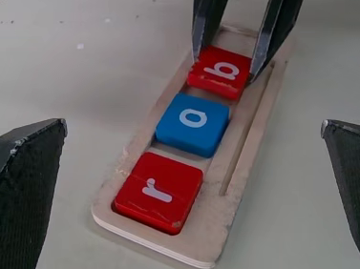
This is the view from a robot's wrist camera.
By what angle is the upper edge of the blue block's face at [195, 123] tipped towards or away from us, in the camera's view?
Away by 41 degrees.
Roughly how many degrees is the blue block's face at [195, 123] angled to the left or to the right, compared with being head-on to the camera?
Right by 2 degrees.
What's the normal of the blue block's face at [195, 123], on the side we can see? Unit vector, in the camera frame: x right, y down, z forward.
[0.00, -0.63, -0.78]
